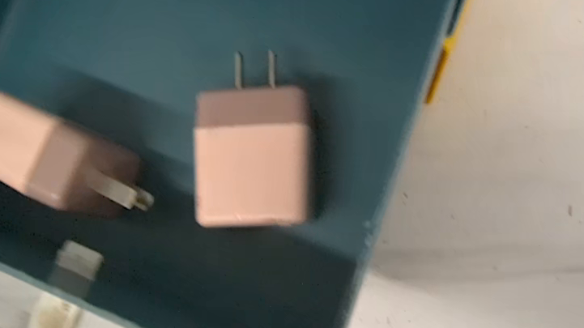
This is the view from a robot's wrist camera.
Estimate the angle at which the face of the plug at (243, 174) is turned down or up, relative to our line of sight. 3 deg down
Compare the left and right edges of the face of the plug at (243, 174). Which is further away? left
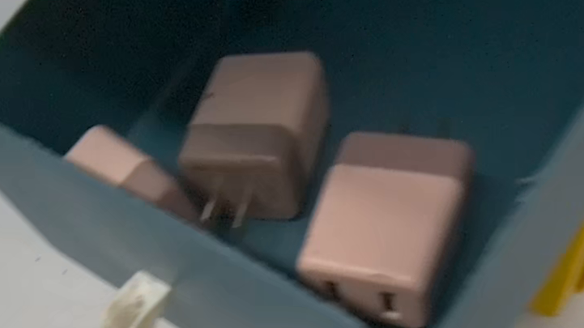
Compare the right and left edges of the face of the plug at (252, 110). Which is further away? left
